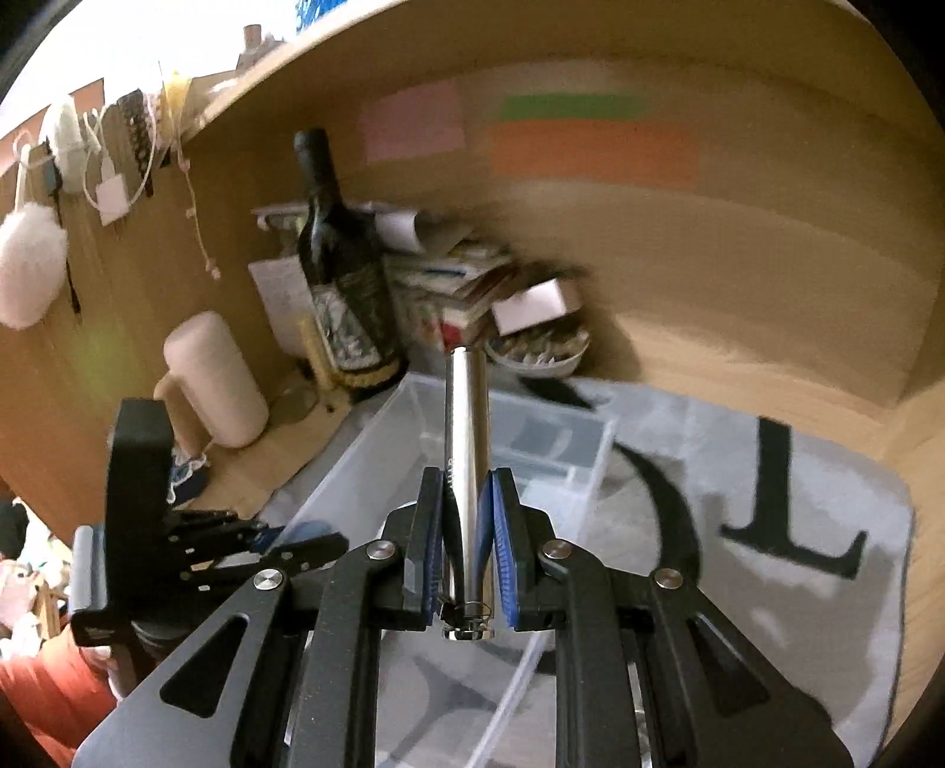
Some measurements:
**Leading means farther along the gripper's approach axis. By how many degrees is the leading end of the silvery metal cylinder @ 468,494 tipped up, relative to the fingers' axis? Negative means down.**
46

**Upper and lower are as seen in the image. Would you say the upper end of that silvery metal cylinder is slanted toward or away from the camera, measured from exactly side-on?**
Away.

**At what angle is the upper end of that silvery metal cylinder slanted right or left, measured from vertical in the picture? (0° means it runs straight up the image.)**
0 degrees.

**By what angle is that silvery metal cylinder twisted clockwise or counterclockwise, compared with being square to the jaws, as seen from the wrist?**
0 degrees.

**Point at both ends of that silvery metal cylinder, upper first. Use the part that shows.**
467,347 and 467,639

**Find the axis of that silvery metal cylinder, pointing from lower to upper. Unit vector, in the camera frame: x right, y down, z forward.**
(-0.01, -0.86, 0.50)

